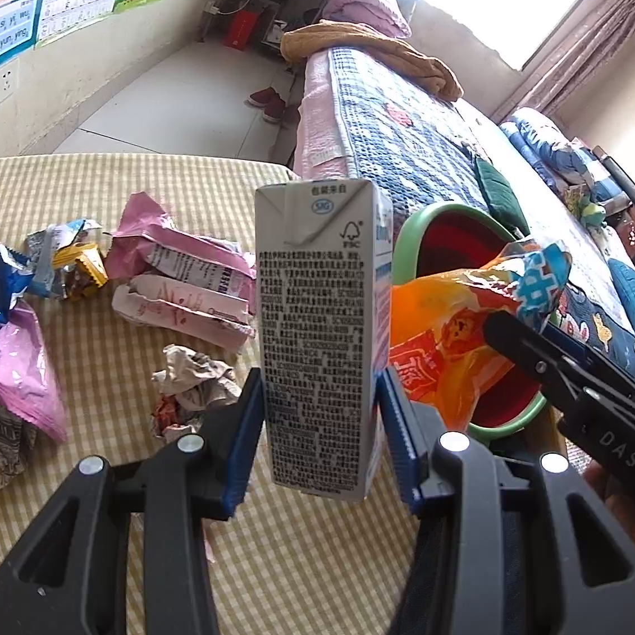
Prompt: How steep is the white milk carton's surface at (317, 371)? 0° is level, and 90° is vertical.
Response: 63 degrees

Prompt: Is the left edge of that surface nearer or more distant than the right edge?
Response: more distant

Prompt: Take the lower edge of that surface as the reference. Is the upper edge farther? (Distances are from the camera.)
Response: no

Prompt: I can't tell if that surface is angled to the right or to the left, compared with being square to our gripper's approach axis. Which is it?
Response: to the left

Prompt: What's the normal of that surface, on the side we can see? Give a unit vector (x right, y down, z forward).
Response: [-0.28, 0.27, -0.92]

